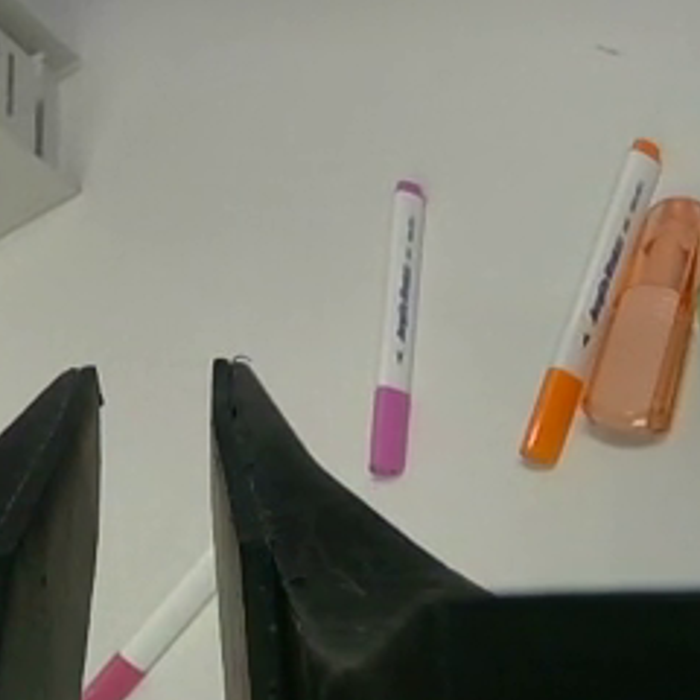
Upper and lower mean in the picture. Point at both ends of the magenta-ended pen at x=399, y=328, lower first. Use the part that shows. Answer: x=386, y=477 and x=411, y=181
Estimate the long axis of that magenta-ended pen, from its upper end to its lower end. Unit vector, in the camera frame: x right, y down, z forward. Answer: (-0.10, 0.87, -0.48)
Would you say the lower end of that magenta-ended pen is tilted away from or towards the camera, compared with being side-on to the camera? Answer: towards
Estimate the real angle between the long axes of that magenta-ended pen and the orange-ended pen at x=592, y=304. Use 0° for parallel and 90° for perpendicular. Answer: 19 deg
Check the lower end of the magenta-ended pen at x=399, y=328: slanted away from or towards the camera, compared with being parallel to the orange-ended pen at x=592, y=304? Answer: towards
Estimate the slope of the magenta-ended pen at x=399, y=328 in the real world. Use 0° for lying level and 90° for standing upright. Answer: 2 deg
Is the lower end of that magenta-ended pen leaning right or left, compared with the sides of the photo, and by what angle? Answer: 5 deg left
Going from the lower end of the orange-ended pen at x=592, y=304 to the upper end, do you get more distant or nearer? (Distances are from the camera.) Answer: more distant
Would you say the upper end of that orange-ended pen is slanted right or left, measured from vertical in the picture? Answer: right
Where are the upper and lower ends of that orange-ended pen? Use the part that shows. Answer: x=650, y=141 and x=534, y=464
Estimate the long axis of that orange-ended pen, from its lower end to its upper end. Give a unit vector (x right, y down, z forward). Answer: (0.38, -0.87, 0.30)
